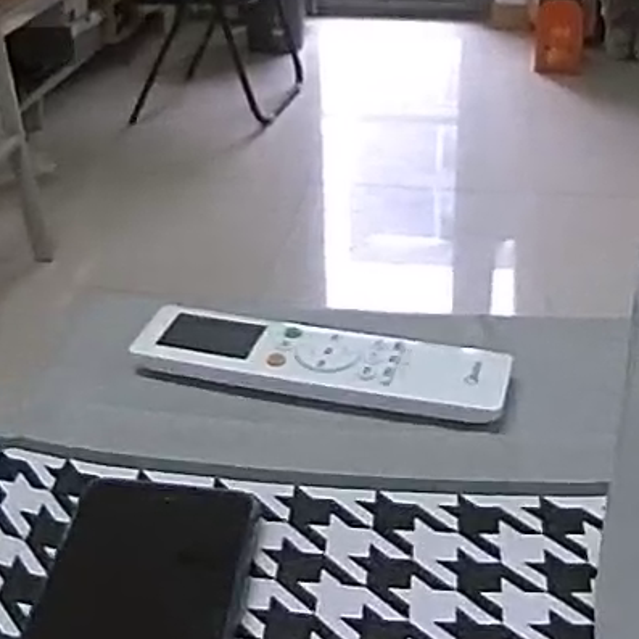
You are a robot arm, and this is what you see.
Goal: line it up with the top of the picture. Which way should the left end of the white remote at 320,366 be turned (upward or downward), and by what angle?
Turn it downward by 9 degrees
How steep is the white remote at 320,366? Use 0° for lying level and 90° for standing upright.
0 degrees
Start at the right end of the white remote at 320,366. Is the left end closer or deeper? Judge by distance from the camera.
Deeper
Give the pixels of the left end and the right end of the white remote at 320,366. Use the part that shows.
133,333 and 508,393
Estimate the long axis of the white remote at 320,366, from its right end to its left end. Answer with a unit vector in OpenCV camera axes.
[-0.95, -0.14, 0.27]
